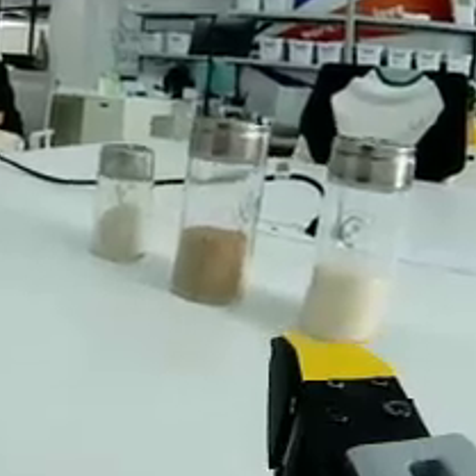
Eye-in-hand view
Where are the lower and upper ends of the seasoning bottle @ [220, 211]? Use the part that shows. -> [204, 303] and [232, 119]
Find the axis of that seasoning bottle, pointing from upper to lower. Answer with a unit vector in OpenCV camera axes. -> x=-0.15, y=0.97, z=0.18
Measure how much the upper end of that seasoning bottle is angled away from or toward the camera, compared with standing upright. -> 5° away from the camera.
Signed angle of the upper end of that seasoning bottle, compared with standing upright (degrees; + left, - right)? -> 0
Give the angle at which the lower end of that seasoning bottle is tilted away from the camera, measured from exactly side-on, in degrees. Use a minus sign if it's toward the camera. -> 8
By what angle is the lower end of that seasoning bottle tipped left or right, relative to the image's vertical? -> 9° left.
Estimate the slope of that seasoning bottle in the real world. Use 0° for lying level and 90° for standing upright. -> 85°.
